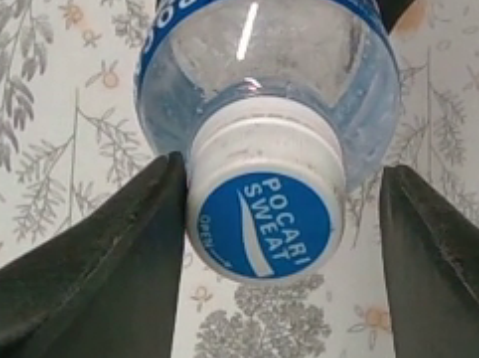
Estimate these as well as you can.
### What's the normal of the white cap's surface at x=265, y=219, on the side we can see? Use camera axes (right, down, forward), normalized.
[-0.08, 0.54, -0.84]

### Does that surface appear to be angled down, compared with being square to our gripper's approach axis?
No.

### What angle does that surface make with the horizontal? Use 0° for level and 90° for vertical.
48 deg.

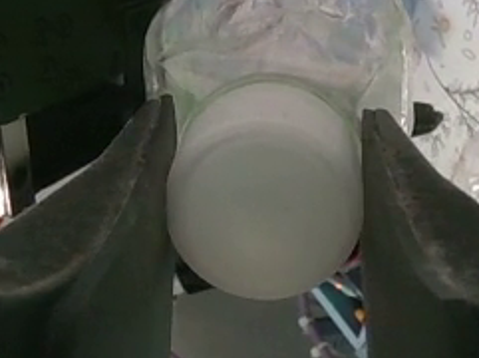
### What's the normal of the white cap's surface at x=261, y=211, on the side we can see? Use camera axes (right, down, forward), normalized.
[0.01, 0.35, -0.94]

